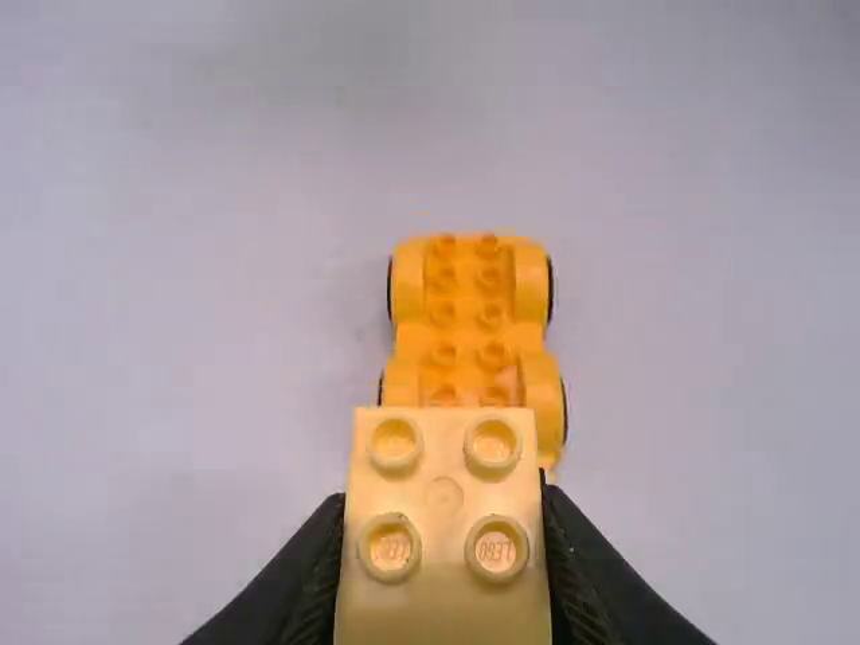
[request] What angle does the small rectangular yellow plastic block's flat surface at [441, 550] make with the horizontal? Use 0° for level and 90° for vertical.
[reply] 4 degrees
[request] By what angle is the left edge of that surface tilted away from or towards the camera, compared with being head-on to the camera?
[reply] 1 degree away from the camera
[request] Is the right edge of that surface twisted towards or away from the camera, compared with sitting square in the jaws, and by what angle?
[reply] 1 degree towards the camera
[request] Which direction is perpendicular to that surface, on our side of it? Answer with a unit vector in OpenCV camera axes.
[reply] (-0.04, -0.47, -0.88)
